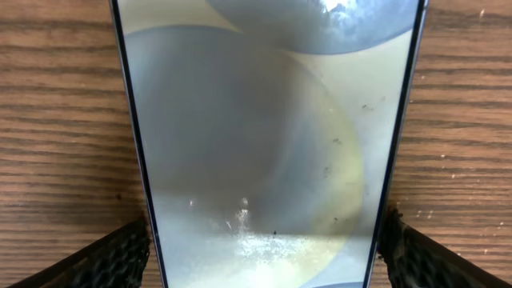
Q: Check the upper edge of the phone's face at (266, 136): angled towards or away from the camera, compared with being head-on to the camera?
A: Towards the camera
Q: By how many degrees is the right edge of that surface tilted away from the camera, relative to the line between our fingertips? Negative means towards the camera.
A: 0
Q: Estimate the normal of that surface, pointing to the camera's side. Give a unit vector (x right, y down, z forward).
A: (-0.01, 0.35, -0.94)
